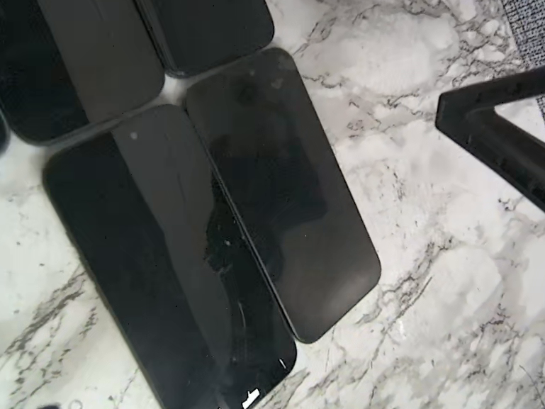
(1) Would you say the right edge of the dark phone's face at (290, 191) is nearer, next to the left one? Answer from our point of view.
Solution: No.
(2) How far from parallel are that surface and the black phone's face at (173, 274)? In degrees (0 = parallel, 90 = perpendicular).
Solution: 2°.
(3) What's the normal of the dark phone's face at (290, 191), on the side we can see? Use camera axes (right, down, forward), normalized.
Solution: (0.46, -0.03, -0.89)
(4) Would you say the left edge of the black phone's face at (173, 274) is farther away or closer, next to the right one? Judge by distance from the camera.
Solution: Closer.
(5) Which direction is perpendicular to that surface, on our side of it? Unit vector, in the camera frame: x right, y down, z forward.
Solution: (0.49, -0.05, -0.87)
